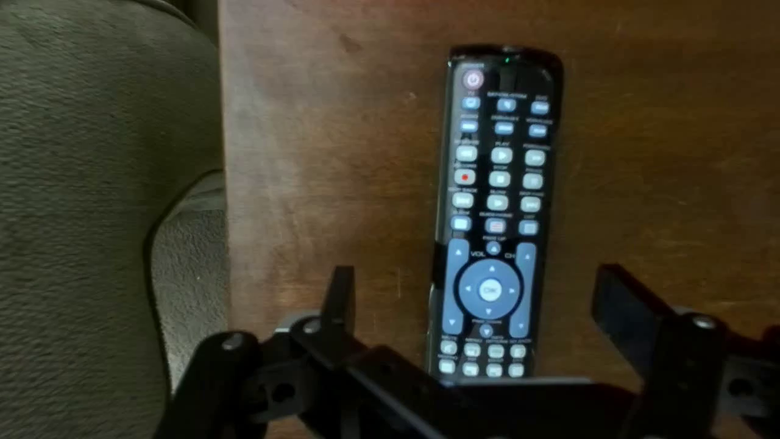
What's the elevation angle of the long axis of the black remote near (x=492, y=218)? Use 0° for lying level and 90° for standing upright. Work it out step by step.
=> Ends: lower (x=482, y=389); upper (x=501, y=45)
Axis, upper to lower (right, down, forward): (-0.03, 1.00, 0.09)
Up: (0.00, 0.12, -0.99)
Result: 2 degrees
